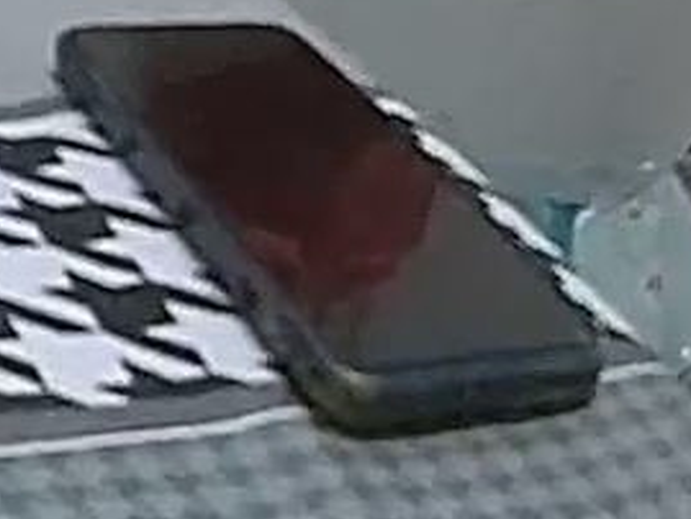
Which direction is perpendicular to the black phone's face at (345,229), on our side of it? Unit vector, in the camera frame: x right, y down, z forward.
(0.21, -0.85, -0.49)
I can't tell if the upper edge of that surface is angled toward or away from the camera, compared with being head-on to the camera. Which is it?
Away from the camera.
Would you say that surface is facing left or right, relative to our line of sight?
Right.
